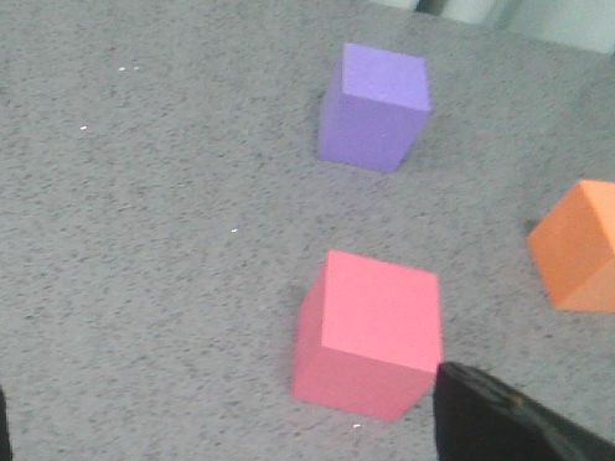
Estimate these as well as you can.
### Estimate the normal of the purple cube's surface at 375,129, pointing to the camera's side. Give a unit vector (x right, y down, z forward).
(-0.07, 0.76, -0.65)

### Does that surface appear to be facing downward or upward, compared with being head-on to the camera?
down

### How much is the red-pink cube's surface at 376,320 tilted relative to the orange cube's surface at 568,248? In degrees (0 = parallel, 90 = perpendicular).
89 deg

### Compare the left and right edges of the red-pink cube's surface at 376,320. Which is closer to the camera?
left

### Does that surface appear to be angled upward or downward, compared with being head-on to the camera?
up

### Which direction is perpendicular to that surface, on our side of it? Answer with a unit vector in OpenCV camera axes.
(0.26, -0.62, -0.74)

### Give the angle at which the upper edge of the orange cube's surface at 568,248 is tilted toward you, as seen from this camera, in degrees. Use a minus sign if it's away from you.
-6

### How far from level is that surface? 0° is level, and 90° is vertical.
90 deg

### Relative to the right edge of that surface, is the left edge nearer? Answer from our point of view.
nope

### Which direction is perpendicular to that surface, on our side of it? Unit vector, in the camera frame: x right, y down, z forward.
(-0.95, -0.07, -0.30)

